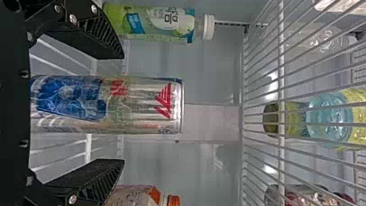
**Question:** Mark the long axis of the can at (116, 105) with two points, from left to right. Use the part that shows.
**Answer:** (29, 103) and (183, 108)

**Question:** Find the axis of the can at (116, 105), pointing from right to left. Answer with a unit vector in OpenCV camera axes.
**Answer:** [-1.00, -0.04, -0.04]

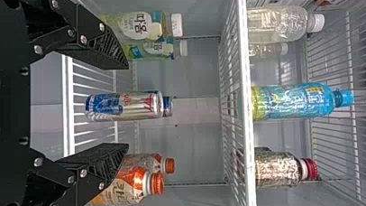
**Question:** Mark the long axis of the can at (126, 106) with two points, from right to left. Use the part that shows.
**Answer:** (162, 104) and (85, 109)

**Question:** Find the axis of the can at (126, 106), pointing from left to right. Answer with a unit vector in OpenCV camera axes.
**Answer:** [1.00, -0.07, -0.07]

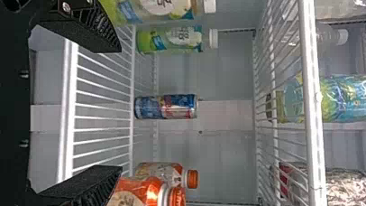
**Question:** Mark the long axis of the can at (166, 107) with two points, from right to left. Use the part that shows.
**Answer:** (197, 106) and (134, 108)

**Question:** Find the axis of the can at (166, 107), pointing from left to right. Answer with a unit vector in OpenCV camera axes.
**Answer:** [0.98, -0.04, -0.21]

